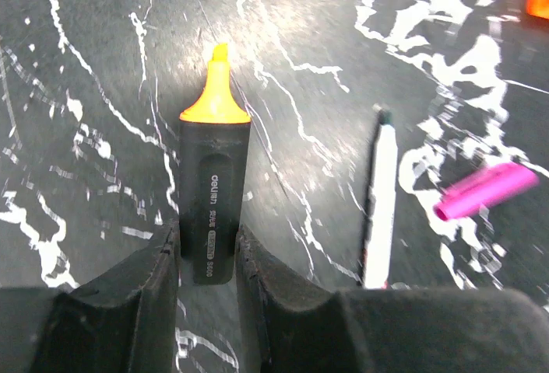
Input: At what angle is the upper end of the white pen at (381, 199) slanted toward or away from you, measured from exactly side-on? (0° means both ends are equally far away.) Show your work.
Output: Ends: upper (388, 108); lower (374, 290)
Axis, lower to upper (right, down, forward): [0.01, -0.98, -0.21]
Result: 14 degrees toward
